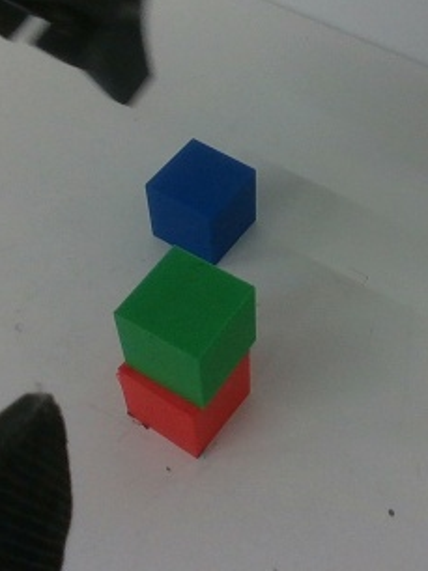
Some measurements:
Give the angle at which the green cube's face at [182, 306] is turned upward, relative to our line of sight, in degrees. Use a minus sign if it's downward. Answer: 32
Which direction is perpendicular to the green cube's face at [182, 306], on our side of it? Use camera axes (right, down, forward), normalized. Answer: (-0.02, -0.55, -0.83)
